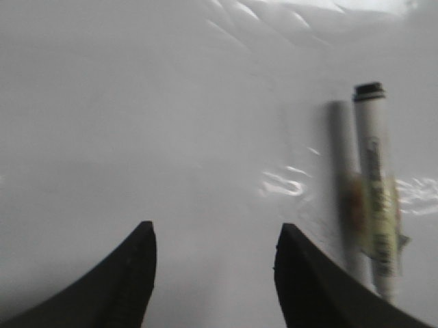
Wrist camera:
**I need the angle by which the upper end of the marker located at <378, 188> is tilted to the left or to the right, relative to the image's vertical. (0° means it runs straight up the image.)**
To the left by 6°.

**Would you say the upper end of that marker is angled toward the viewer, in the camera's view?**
Yes.

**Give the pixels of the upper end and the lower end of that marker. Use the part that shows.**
<368, 83> and <390, 302>

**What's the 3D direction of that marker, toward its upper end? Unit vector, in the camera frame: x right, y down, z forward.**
[-0.14, -0.98, -0.14]

